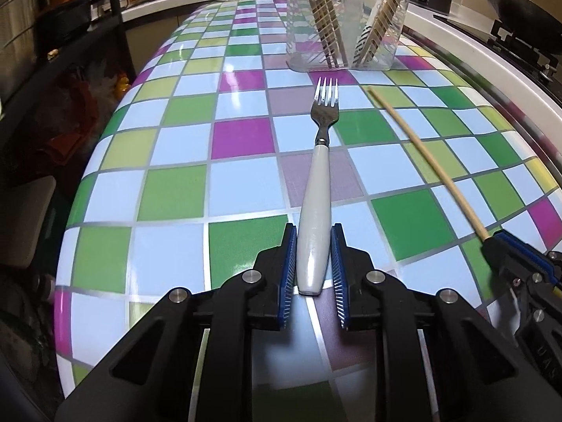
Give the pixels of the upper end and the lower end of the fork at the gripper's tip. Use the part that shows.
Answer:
(327, 78) and (309, 296)
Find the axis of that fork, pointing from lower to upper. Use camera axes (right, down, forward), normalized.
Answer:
x=0.17, y=-0.80, z=0.57
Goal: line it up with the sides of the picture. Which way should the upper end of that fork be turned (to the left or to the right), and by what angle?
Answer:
Turn it 5° left.
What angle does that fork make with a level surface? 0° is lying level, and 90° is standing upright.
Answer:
4°.
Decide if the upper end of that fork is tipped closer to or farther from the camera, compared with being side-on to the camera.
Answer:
Farther.
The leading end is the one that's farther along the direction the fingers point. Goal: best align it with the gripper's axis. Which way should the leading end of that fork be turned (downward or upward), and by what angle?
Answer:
Turn it 29° down.
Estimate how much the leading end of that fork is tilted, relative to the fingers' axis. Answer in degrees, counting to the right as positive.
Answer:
5
